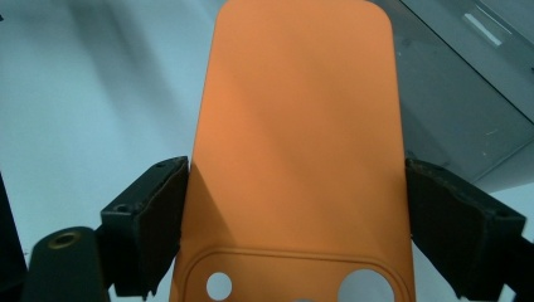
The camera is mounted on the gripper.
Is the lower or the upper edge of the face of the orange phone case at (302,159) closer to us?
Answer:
lower
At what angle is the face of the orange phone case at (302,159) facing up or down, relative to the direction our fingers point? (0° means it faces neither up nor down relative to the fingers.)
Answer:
up by 33 degrees
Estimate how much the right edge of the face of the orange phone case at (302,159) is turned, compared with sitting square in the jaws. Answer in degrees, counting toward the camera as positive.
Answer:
0
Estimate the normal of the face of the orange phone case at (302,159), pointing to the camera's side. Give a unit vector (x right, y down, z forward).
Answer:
(0.00, -0.25, -0.97)
